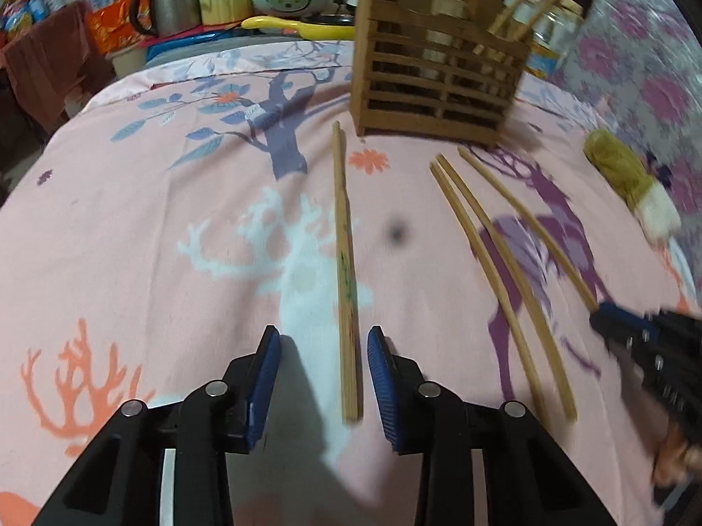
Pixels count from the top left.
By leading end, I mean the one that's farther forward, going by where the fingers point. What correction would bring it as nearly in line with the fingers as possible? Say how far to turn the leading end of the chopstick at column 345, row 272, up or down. Turn it 41 deg down
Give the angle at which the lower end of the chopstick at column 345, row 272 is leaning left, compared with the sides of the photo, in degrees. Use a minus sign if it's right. -3
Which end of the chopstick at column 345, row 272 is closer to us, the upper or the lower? The lower end
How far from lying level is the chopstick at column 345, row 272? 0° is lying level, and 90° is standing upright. 0 deg
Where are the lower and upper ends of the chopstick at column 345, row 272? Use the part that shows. column 351, row 422 and column 335, row 121
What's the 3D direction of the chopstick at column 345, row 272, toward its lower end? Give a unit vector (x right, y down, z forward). [0.06, 0.83, -0.55]
